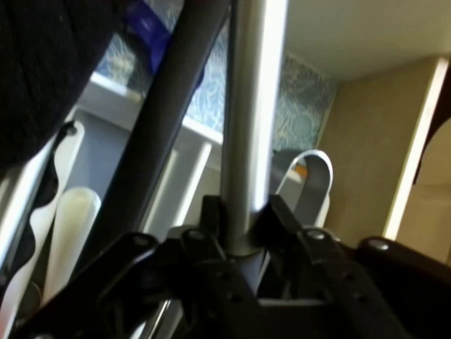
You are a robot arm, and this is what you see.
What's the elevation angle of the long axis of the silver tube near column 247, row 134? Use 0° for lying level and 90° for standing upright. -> 20°
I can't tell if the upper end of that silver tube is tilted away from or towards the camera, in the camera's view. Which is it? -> Towards
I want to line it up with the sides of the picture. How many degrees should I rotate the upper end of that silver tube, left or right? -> Turn it 4° left
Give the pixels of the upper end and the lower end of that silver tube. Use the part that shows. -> column 258, row 0 and column 238, row 256
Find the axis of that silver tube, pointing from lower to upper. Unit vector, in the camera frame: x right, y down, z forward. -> (0.05, -0.94, -0.34)
